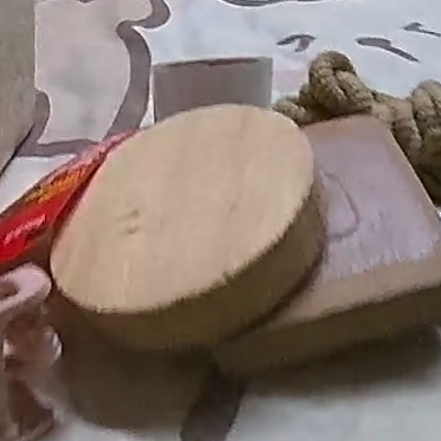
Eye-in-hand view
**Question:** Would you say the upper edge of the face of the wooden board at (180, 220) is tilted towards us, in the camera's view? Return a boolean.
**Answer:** false

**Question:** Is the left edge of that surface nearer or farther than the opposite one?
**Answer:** farther

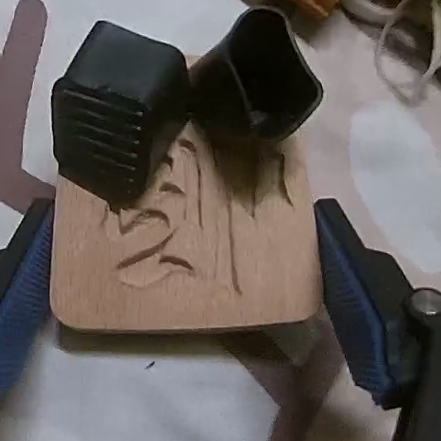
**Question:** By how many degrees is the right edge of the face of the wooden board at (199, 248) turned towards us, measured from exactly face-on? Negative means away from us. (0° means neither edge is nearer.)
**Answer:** -6

